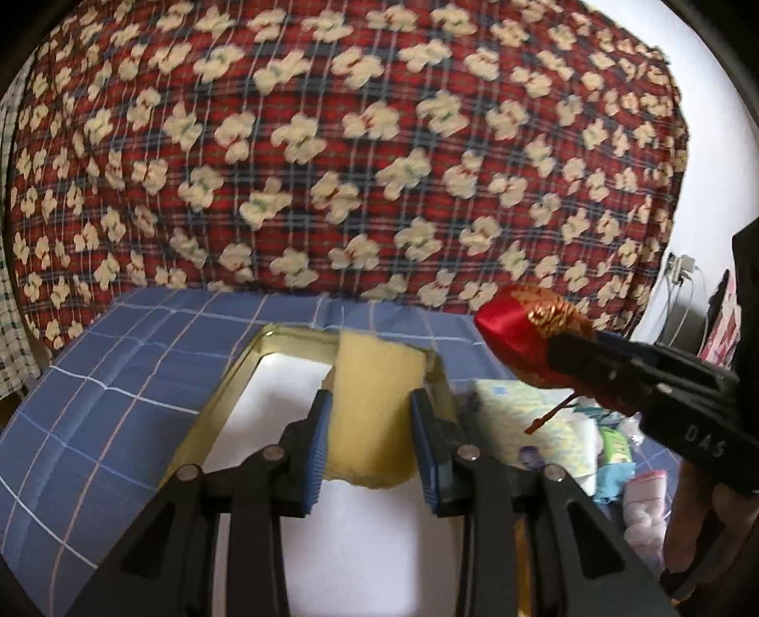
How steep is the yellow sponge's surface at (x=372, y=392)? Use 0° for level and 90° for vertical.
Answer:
21 degrees
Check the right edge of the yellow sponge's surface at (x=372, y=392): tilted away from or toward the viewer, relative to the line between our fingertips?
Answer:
away from the viewer
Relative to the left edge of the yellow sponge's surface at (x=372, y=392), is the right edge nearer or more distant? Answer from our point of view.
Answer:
more distant
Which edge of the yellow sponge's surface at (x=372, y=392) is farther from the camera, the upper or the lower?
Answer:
the upper edge
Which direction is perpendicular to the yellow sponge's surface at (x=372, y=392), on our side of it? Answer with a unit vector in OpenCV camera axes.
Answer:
(0.24, -0.66, -0.71)
